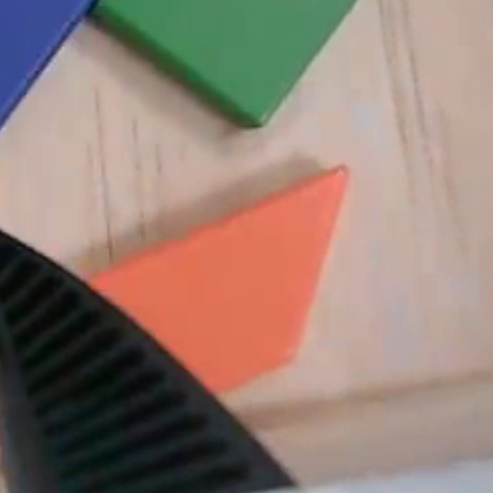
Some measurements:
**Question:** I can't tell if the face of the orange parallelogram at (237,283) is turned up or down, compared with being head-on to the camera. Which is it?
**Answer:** Down

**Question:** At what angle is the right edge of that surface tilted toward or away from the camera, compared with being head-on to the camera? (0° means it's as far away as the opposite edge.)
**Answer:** Away by 16 degrees

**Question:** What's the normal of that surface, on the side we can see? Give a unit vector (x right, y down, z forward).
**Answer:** [0.29, 0.10, -0.95]

